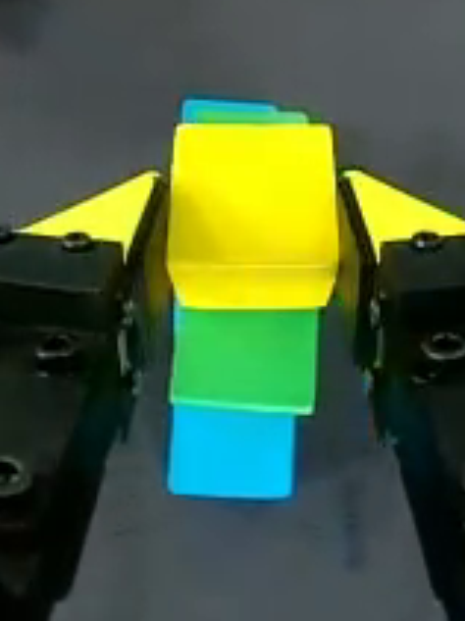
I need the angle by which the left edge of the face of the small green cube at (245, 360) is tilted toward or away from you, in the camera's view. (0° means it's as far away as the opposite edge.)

toward me by 5°

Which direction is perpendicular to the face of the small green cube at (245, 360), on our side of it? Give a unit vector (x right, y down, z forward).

x=0.06, y=-0.17, z=-0.98

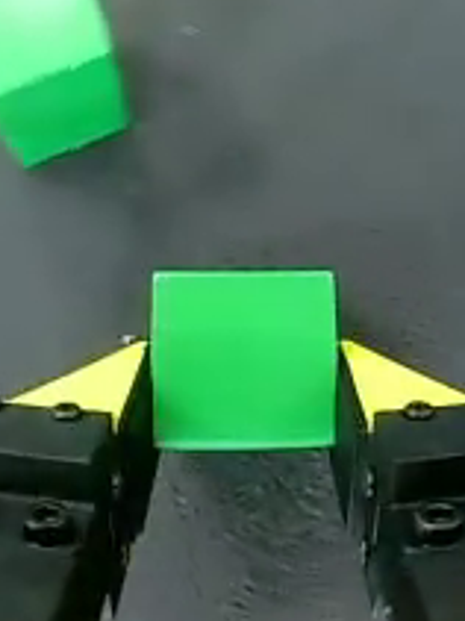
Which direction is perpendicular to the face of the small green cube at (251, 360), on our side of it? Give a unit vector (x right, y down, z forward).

x=0.04, y=-0.11, z=-0.99

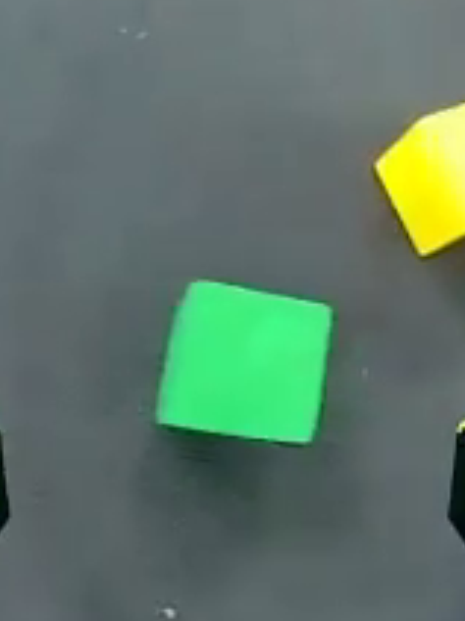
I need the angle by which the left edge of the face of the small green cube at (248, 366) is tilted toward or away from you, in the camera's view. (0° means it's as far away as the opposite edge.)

toward me by 13°

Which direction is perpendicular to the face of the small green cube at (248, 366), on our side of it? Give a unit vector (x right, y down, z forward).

x=0.19, y=-0.17, z=-0.97

